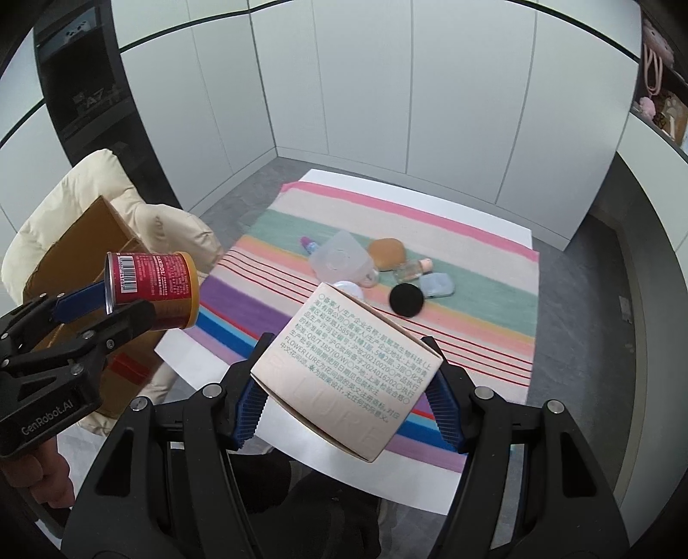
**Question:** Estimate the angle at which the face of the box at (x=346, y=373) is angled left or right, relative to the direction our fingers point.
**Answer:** Left by 3°.

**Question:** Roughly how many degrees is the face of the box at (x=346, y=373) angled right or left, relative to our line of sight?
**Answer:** Left by 2°.

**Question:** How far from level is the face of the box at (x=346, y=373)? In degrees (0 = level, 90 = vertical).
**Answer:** 13°.

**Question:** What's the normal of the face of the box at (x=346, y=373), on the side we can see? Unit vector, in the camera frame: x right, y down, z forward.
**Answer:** (-0.04, -0.38, -0.92)

